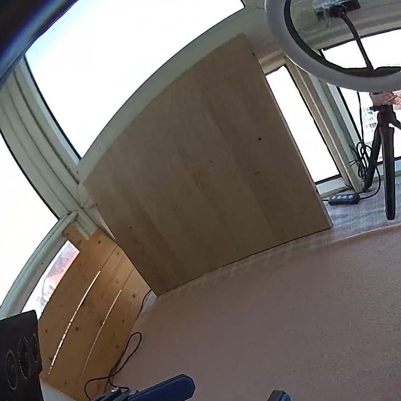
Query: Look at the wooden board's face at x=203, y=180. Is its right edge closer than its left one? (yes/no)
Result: yes
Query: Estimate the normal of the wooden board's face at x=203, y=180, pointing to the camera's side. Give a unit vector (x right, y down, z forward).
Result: x=-0.51, y=0.37, z=-0.78
